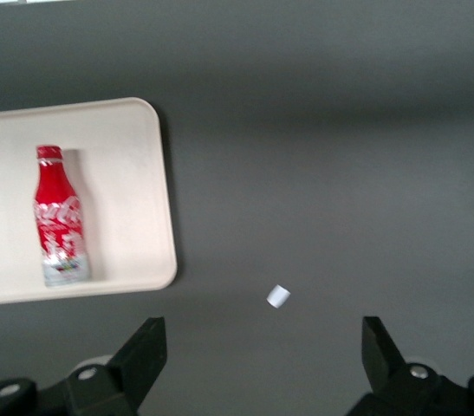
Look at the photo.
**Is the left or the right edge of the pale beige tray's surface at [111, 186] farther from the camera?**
Left

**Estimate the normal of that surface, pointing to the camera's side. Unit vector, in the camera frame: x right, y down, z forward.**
(-0.15, 0.05, -0.99)

